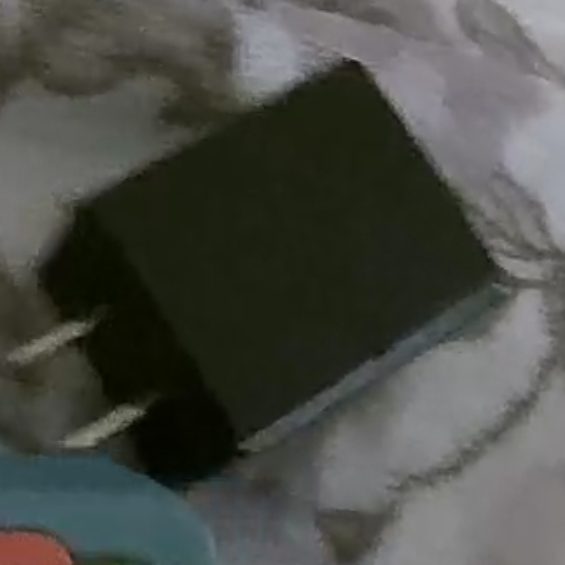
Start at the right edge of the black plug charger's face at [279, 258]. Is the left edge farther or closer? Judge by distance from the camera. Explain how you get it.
Normal (right, down, forward): [0.42, -0.35, -0.83]
Result: Closer.

